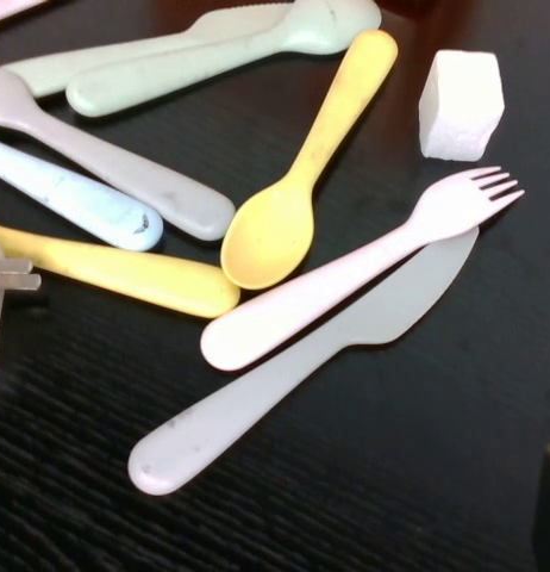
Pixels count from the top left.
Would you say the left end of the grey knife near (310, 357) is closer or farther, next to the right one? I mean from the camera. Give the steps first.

Ends: left (132, 480); right (483, 237)
Axis, right to left (right, down, forward): (-0.80, 0.50, -0.33)
Result: Closer.

